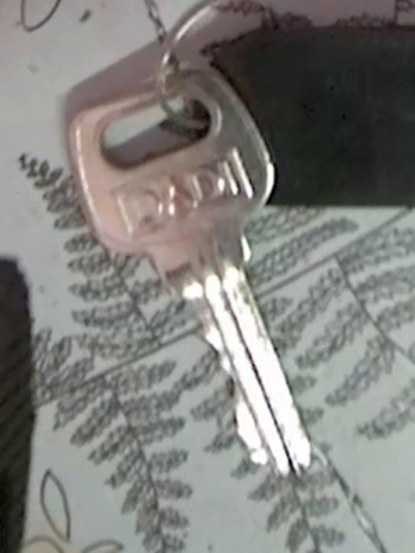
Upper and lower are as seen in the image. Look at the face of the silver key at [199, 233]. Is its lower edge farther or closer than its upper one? farther
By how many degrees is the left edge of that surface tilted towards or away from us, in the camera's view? away from us by 7°
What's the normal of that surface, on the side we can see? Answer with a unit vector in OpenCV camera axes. [-0.09, 0.58, -0.81]
